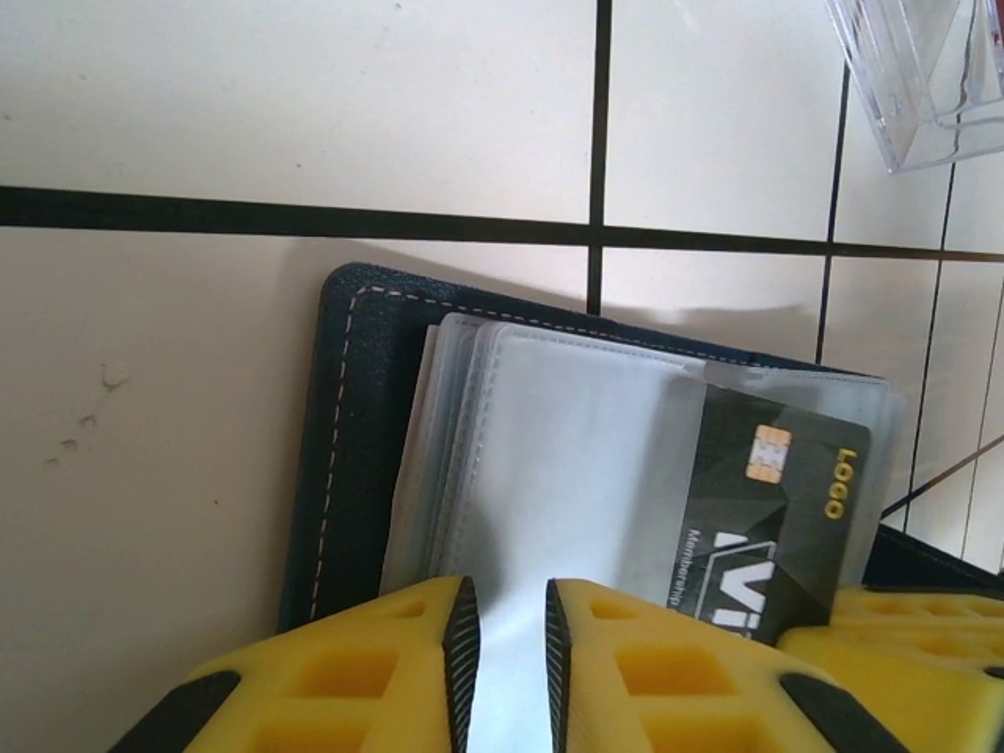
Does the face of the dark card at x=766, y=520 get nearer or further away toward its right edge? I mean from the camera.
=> Further away
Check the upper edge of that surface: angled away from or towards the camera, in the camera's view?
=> Towards
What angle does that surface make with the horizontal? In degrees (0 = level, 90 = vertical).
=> 21 degrees
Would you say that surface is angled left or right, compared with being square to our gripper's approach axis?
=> Right
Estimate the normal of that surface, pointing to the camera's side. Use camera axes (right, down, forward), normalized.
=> [0.33, 0.09, -0.94]
